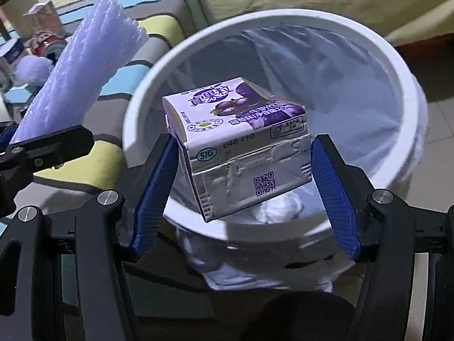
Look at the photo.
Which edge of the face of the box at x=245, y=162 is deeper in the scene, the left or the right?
the right edge
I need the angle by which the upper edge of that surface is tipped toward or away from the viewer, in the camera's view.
26° toward the viewer
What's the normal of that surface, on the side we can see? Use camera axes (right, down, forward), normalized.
[0.26, 0.44, -0.86]
